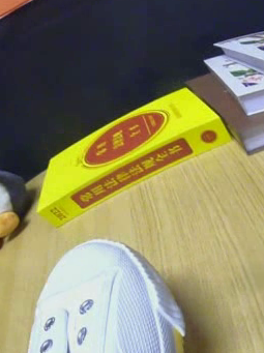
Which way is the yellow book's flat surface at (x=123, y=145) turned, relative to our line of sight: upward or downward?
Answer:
up
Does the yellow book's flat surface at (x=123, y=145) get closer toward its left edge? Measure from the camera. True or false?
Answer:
false
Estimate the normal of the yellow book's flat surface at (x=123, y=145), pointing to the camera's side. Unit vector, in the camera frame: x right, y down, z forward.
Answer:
x=-0.56, y=-0.70, z=-0.45
